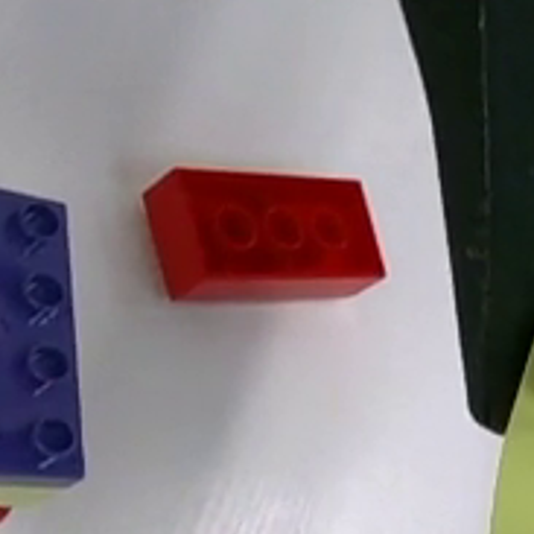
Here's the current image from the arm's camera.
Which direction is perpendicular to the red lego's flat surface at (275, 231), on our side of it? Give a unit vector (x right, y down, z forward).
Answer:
[0.52, -0.33, -0.79]
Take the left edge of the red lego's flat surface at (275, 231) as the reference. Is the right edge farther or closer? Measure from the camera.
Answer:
farther
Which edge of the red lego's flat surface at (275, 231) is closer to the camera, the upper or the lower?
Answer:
the lower edge
